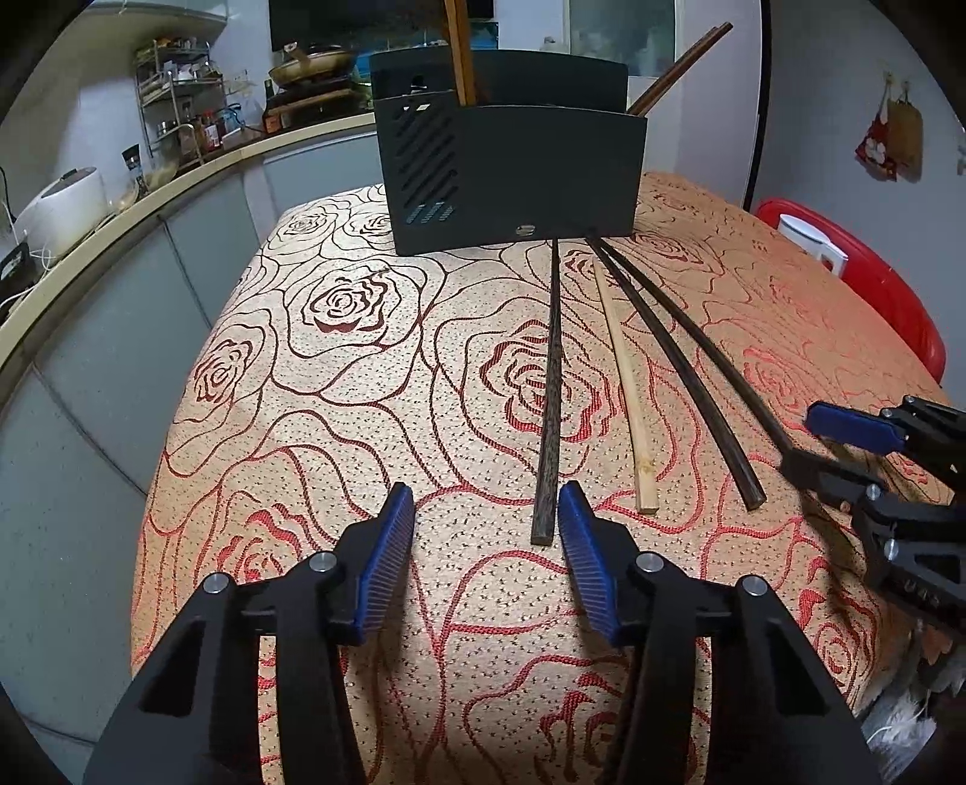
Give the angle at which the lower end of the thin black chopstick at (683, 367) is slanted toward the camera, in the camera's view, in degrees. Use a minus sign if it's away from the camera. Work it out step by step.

Ends: lower (758, 507); upper (588, 239)
Axis, upper to lower (right, down, forward): x=0.10, y=0.71, z=-0.69
Result: 44

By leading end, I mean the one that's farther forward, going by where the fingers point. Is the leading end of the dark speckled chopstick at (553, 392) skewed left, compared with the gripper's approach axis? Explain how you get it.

Ends: upper (555, 239); lower (542, 545)
Axis, lower to upper (right, down, forward): x=0.16, y=-0.70, z=0.69
Fingers: x=-0.01, y=-0.24, z=0.97
Result: no

